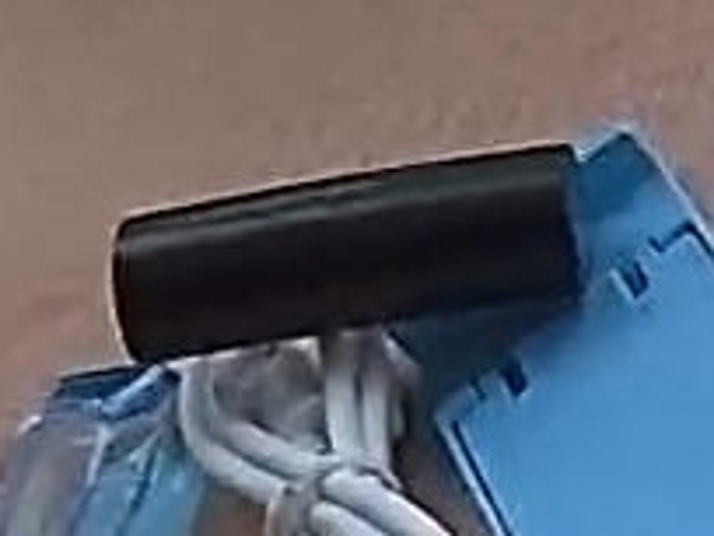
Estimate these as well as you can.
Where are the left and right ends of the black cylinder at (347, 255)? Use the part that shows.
(110, 296) and (586, 221)
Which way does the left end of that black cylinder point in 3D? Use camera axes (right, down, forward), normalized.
x=-0.96, y=0.12, z=0.24
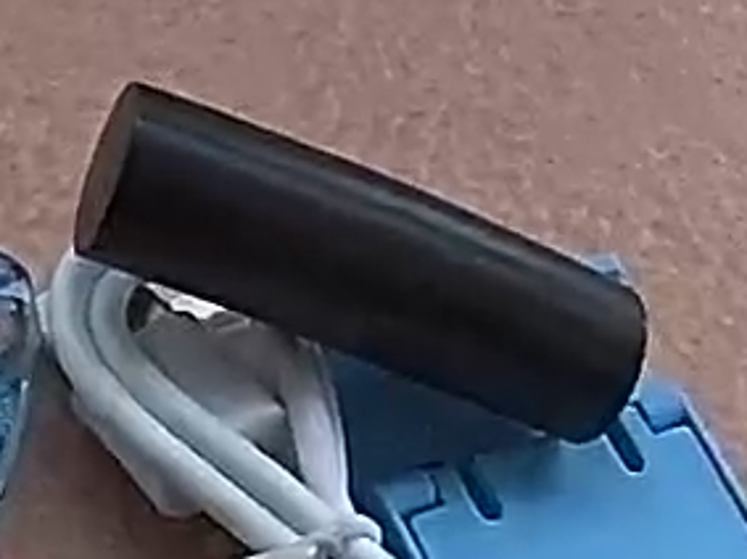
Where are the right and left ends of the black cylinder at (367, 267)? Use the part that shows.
(633, 395) and (93, 153)
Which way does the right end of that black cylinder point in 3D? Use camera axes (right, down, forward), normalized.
x=0.86, y=0.37, z=0.36
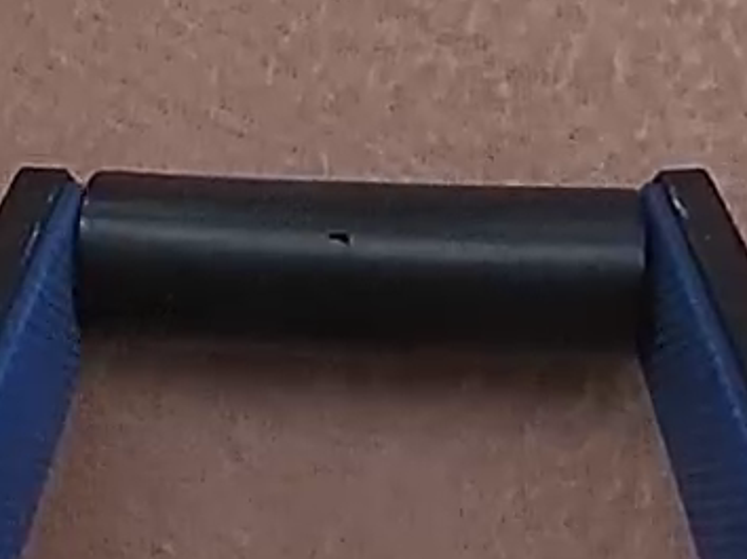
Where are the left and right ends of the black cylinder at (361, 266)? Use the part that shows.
(76, 244) and (647, 276)
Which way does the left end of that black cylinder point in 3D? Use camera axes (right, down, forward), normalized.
x=-1.00, y=-0.06, z=0.03
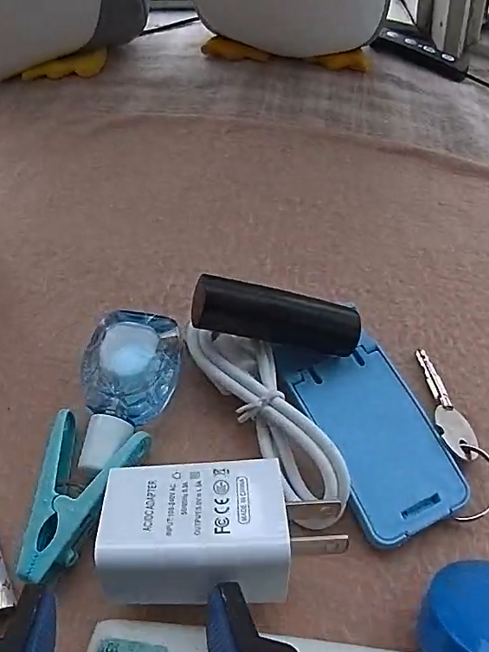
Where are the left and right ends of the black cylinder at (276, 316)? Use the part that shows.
(192, 299) and (359, 337)
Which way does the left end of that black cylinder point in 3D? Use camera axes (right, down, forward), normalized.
x=-0.94, y=-0.19, z=-0.28
